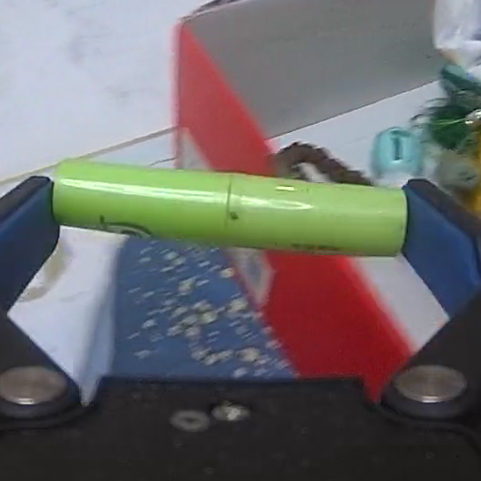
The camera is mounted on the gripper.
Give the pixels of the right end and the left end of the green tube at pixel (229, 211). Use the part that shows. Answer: (408, 225) and (50, 187)
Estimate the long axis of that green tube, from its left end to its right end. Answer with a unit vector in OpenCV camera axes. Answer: (0.99, 0.11, -0.04)
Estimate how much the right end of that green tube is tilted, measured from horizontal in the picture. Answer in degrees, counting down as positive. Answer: 6
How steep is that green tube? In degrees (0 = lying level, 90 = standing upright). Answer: 3°
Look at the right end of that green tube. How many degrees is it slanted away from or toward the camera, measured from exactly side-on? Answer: toward by 4°
